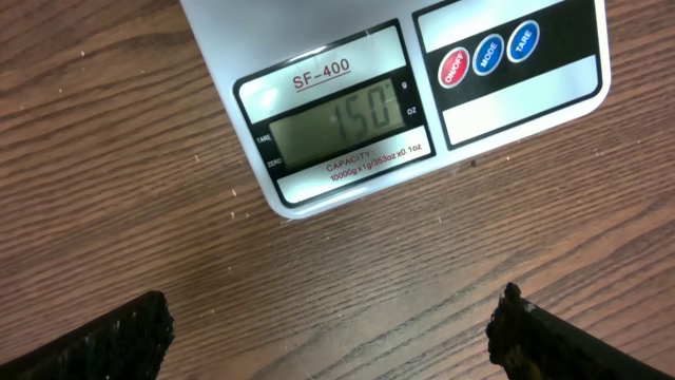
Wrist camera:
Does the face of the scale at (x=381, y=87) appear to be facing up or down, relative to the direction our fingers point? up
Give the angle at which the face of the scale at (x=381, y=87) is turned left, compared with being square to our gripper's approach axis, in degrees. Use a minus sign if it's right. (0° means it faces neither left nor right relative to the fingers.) -4
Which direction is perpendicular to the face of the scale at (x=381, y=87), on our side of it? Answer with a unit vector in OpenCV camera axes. [0.06, 0.28, -0.96]
